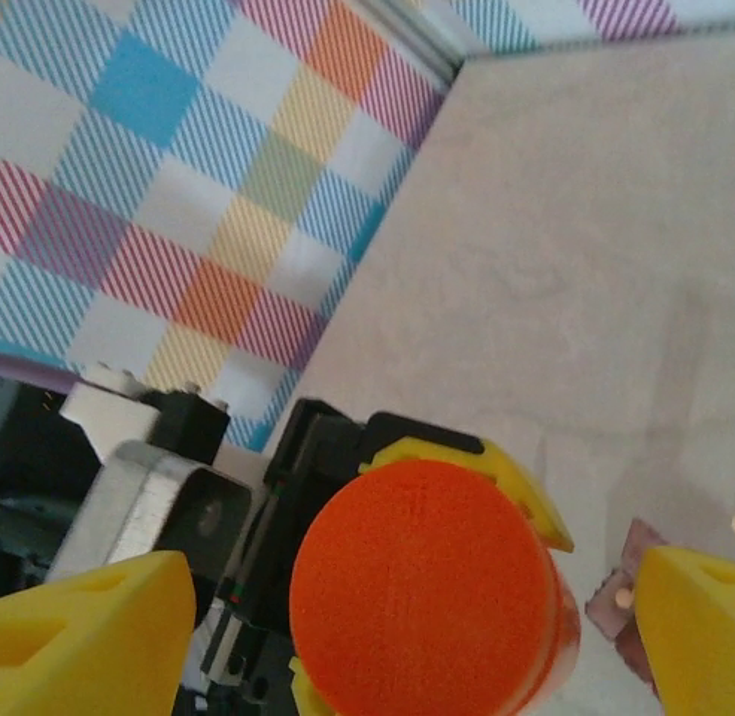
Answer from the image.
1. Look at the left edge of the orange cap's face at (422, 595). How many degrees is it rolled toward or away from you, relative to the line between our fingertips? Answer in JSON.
{"direction": "away", "degrees": 11}
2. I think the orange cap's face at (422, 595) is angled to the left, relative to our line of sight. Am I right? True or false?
true
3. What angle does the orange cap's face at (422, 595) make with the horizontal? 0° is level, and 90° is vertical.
33°
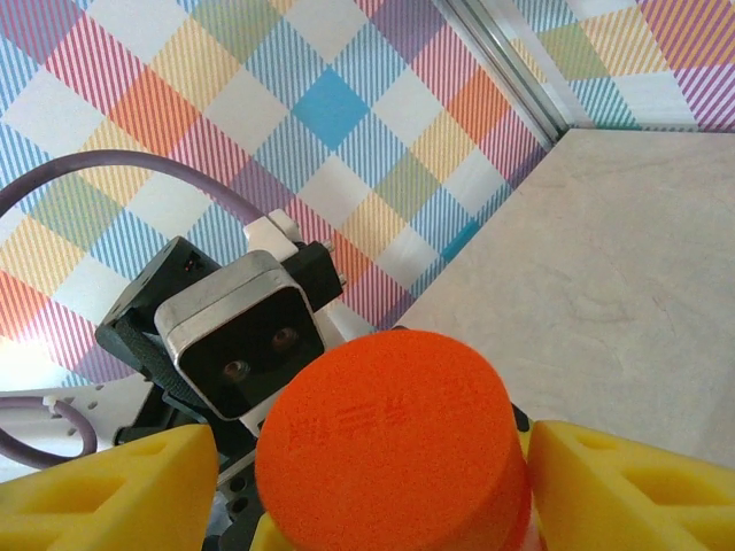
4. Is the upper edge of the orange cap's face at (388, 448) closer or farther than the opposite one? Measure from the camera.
farther
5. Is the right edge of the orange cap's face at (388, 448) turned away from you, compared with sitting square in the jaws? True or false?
false
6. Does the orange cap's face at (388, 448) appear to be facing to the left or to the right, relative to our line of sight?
left
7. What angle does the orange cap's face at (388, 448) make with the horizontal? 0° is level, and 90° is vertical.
32°
